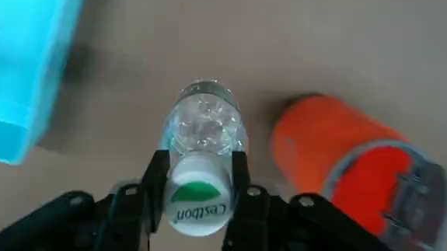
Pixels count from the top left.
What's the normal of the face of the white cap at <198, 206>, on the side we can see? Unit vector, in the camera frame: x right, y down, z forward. (0.02, 0.40, -0.92)
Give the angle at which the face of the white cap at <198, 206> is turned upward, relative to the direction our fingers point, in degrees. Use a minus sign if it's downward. -6
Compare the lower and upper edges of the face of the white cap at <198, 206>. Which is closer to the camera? upper
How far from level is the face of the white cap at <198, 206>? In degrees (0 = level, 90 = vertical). 7 degrees
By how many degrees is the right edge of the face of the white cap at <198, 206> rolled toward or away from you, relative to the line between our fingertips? 1 degree away
